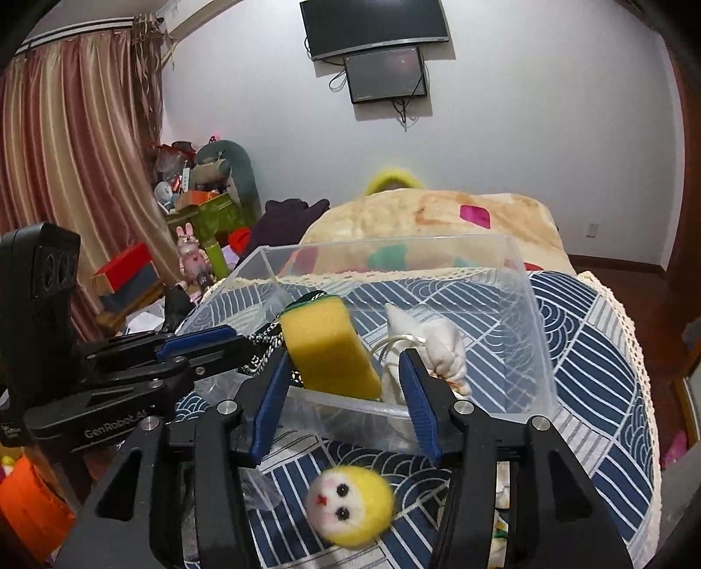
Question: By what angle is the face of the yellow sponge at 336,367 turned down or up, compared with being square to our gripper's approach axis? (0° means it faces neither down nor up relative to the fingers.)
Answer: down by 10°

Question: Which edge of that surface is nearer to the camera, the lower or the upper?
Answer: upper

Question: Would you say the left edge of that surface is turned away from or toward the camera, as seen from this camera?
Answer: toward

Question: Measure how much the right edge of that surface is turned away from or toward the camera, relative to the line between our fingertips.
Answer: away by 9°

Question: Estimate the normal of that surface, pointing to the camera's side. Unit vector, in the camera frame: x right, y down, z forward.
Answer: (0.18, 0.40, -0.90)

